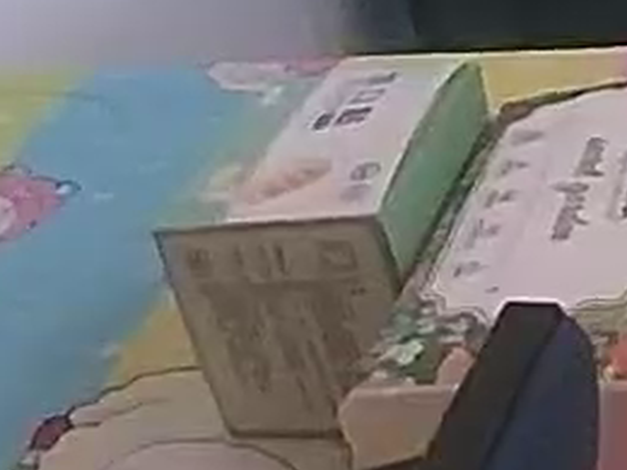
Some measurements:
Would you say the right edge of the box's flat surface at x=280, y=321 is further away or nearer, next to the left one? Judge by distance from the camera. nearer
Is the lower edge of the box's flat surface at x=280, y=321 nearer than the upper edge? no
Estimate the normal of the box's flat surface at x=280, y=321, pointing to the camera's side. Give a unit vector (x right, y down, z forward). x=-0.32, y=0.51, z=-0.80
